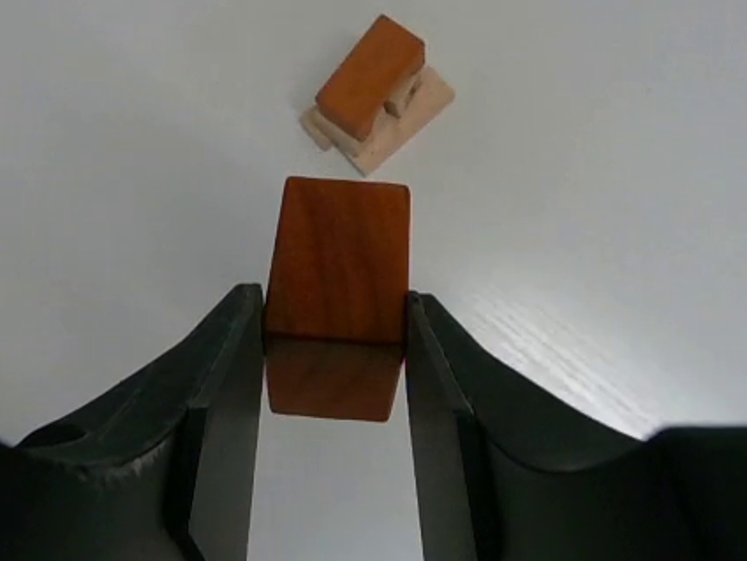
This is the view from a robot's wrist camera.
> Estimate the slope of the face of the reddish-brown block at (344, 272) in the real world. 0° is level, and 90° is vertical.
22°
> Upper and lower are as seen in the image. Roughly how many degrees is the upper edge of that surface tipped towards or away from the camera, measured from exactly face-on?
away from the camera by 25°
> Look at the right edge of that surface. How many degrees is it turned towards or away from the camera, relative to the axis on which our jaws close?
towards the camera by 1°
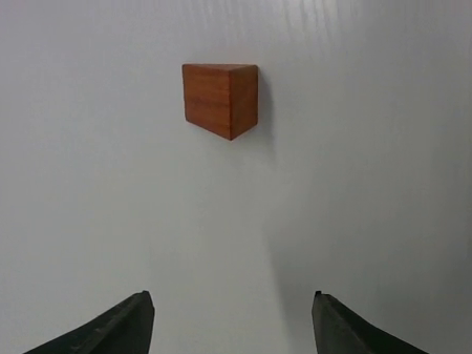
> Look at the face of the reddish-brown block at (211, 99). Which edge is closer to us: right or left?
the right edge
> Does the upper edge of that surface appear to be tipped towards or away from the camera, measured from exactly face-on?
towards the camera
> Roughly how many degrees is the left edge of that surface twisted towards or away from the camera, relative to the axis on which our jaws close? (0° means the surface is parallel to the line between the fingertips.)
away from the camera by 61°
